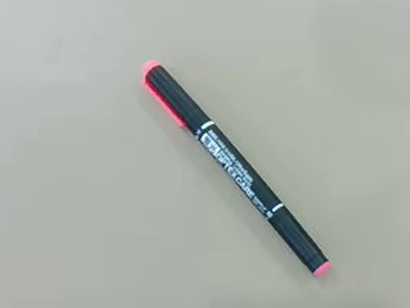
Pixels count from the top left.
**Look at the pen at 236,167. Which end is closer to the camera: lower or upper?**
The lower end.

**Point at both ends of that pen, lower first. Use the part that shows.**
325,272 and 144,66

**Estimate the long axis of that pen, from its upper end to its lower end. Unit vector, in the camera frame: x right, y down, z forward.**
(0.61, 0.70, -0.37)

